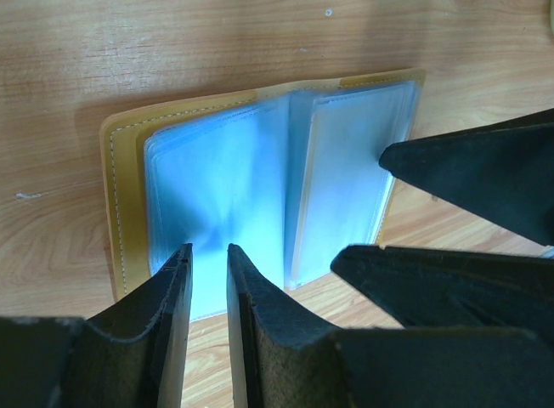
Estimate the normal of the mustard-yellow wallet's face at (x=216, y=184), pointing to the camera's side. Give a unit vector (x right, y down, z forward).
x=0.56, y=0.43, z=-0.71
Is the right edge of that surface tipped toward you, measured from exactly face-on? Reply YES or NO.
NO
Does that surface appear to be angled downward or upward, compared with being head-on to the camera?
downward
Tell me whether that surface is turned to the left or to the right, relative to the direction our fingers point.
to the right
